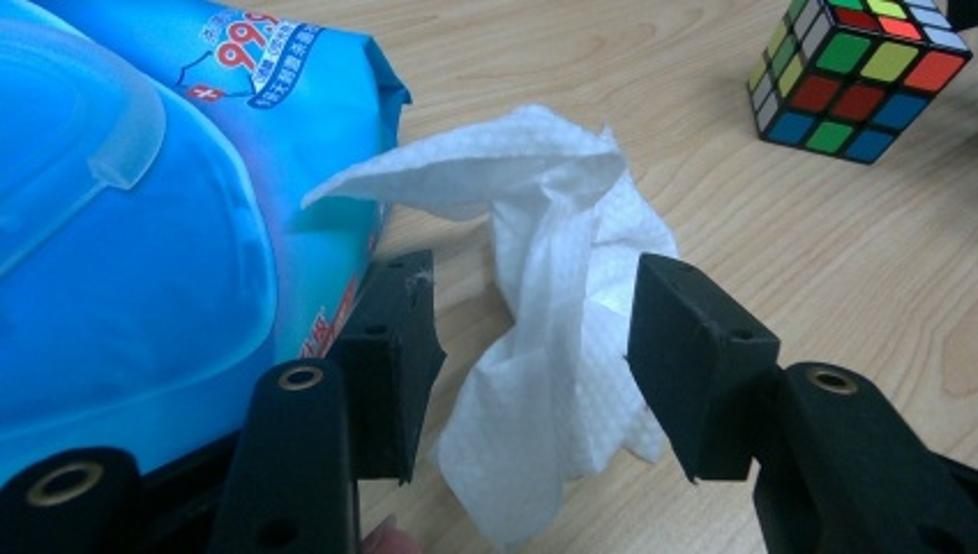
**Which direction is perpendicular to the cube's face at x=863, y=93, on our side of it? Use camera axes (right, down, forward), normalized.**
x=-0.18, y=0.76, z=-0.63

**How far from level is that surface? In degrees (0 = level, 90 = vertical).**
89 degrees

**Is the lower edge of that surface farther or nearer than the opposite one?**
farther

